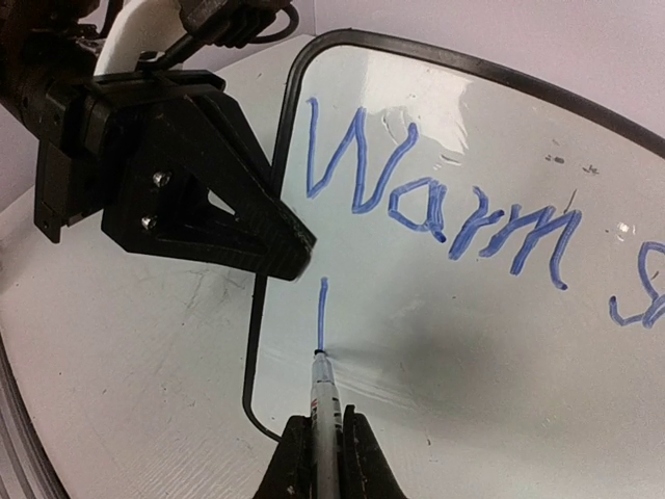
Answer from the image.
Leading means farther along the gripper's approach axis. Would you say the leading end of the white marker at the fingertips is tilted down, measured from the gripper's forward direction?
Yes.
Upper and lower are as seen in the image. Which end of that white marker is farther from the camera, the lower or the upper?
The upper end.
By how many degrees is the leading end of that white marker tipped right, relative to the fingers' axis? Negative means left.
-1
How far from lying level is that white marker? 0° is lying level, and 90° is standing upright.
45°.
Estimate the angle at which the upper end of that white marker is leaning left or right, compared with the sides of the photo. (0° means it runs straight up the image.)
Left by 2°.
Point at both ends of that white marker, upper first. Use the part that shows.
(323, 350) and (328, 498)
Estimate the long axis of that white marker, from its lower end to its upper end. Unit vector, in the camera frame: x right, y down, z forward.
[-0.04, -0.13, 0.99]
